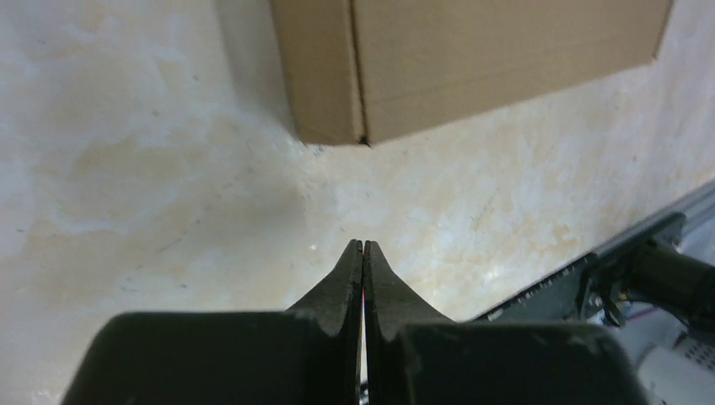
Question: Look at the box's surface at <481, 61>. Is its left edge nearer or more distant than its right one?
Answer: Nearer.

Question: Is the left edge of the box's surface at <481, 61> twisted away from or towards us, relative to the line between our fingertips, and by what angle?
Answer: Towards by 31 degrees.

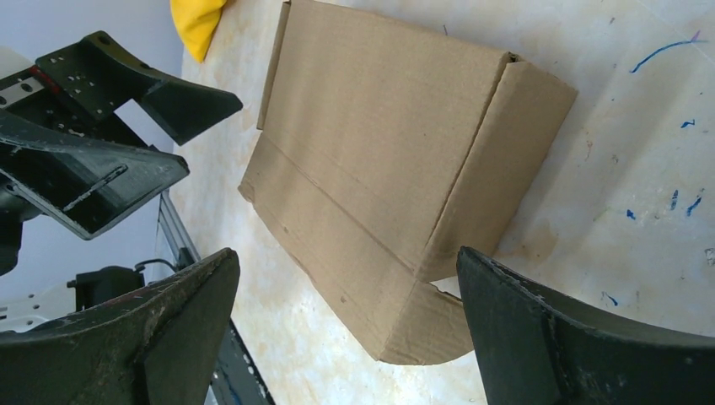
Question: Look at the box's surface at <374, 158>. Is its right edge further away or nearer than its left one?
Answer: Nearer.

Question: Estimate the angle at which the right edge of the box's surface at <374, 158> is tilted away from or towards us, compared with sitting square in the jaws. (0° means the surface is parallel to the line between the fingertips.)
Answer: Towards by 51 degrees.

